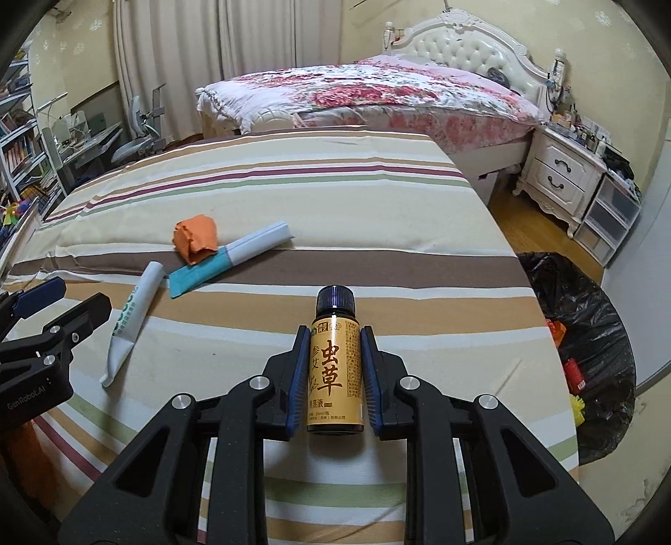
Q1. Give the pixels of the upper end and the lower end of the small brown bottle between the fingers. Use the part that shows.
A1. (334, 285) and (333, 434)

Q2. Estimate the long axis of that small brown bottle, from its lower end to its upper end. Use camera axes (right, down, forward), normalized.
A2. [0.01, -0.74, 0.67]

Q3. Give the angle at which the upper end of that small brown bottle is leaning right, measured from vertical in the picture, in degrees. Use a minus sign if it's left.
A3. 1

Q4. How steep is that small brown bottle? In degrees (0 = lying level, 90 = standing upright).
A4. 2 degrees

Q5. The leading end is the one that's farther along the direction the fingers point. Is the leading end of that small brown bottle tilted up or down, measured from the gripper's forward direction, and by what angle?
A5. Up by 32 degrees

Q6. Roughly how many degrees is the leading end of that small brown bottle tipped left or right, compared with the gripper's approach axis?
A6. 0 degrees

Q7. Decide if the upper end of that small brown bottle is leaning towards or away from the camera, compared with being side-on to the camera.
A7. Away

